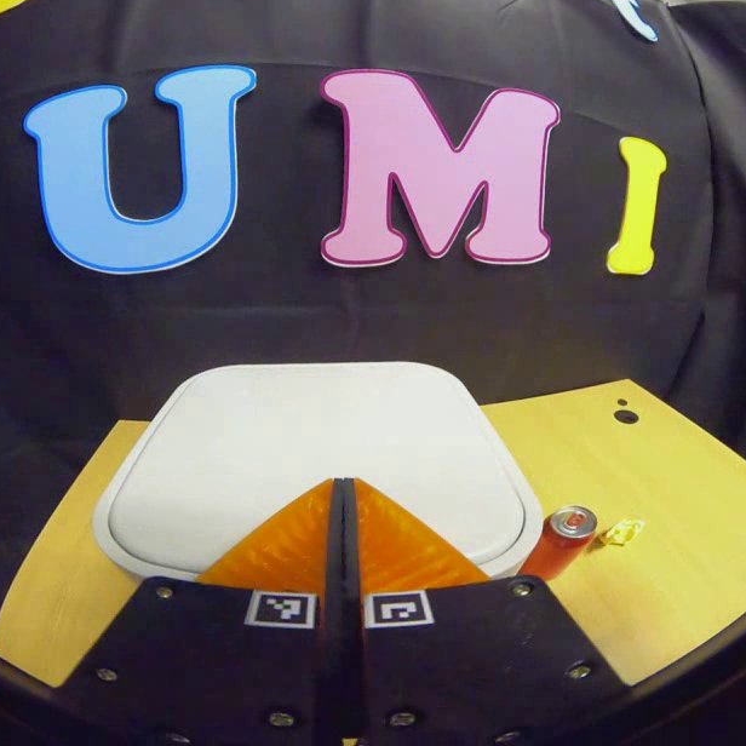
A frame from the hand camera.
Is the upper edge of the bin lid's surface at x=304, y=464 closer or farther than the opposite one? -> farther
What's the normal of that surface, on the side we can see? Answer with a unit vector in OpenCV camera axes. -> [0.04, -0.87, -0.48]
